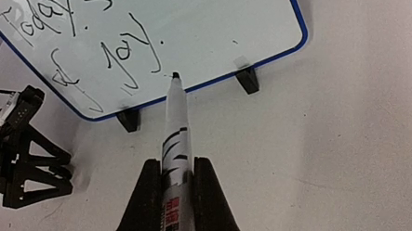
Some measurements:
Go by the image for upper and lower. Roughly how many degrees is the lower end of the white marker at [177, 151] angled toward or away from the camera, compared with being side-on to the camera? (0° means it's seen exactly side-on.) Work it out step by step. Ends: lower [177, 230]; upper [177, 72]
Axis, upper to lower (right, down, forward): x=0.08, y=0.60, z=-0.79
Result: toward by 50°
